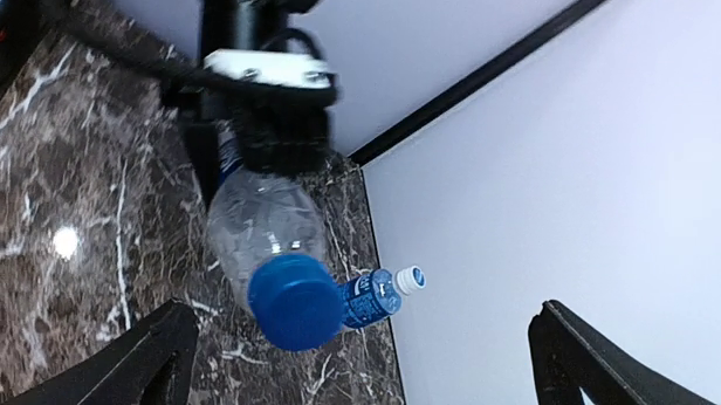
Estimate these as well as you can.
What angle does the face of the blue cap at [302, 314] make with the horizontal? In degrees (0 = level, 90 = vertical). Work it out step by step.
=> Normal (right, down, forward): (0.45, 0.34, -0.82)
Up: (0.75, -0.44, -0.49)
Result: 54 degrees.
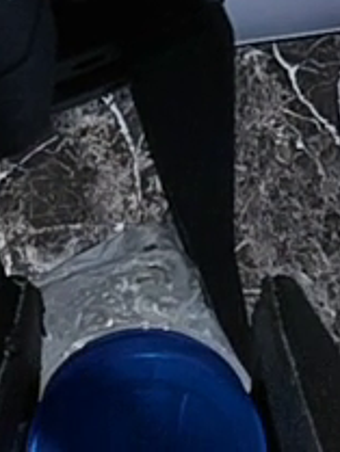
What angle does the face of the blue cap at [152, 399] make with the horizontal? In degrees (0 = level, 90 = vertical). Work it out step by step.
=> Normal (right, down, forward): (0.01, -0.23, -0.97)
Up: (-0.02, -0.56, -0.83)
Result: 21 degrees.
